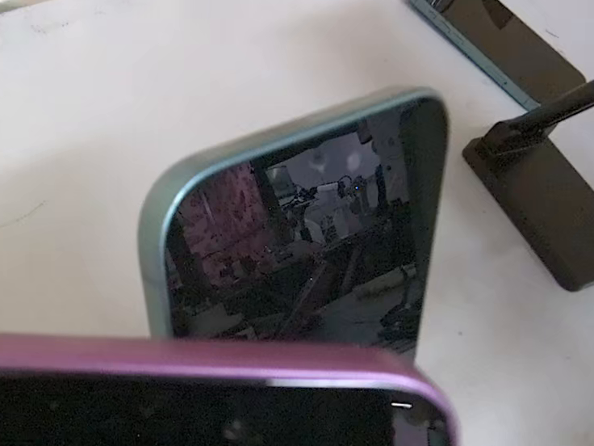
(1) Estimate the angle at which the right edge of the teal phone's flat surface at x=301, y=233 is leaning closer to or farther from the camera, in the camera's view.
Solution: 45° farther from the camera
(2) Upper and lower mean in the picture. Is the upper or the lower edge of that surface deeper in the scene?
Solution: the lower edge
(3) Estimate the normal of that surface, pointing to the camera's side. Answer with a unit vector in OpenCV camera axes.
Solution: [0.67, 0.26, -0.69]
